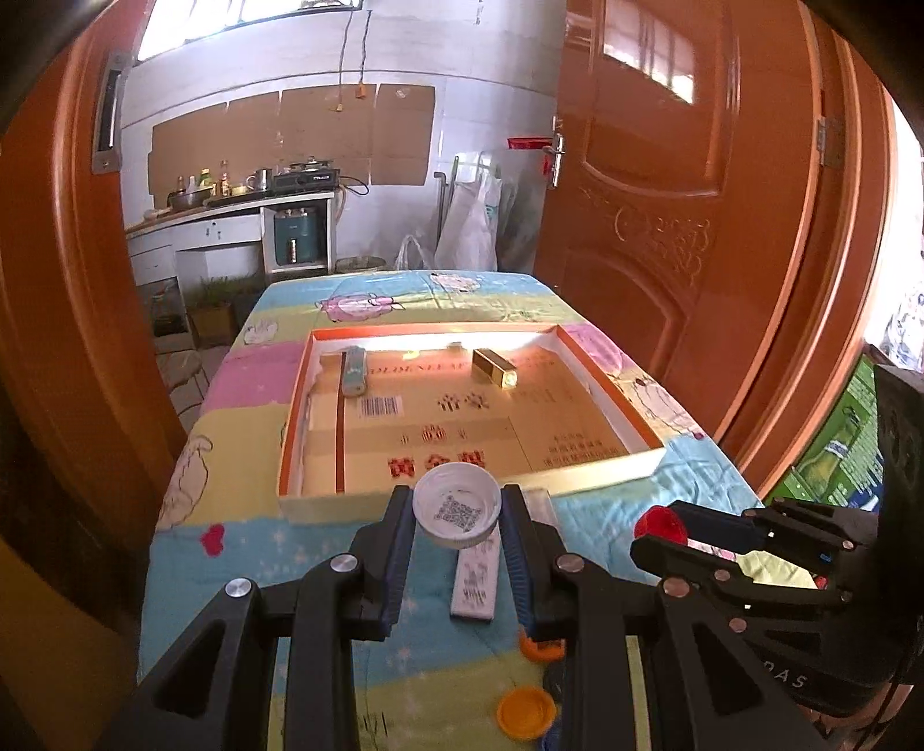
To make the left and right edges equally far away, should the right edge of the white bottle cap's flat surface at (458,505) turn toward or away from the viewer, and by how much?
Turn it 4° toward the viewer
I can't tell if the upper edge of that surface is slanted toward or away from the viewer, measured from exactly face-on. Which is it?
Away from the viewer
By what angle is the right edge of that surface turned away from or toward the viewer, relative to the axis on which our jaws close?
3° away from the viewer
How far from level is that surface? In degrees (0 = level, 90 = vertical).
20°
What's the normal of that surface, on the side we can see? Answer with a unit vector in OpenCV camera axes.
[0.07, -0.58, -0.81]
